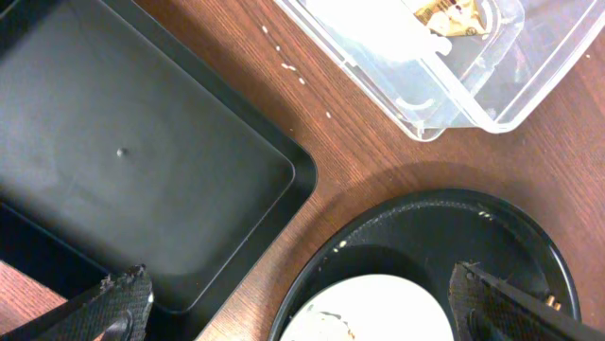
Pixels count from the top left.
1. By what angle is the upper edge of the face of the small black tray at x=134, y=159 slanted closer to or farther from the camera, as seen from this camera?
0°.
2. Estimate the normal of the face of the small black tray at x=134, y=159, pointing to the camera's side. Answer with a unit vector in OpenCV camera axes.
[0.23, 0.03, -0.97]
